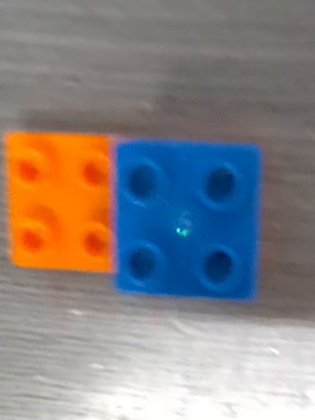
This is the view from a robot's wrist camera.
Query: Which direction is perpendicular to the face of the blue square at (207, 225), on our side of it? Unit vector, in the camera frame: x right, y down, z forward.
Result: x=-0.25, y=0.14, z=-0.96
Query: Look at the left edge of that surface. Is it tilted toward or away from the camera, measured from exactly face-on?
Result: away
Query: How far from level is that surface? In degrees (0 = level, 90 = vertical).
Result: 1°
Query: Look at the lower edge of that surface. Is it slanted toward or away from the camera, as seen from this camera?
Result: away
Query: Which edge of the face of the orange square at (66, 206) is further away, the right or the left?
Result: left
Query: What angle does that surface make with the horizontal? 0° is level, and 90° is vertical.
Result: 6°
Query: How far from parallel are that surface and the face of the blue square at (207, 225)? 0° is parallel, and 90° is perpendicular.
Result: 6°
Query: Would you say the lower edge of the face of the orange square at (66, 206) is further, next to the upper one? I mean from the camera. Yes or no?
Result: yes
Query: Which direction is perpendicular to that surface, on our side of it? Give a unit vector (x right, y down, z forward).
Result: x=-0.14, y=0.15, z=-0.98
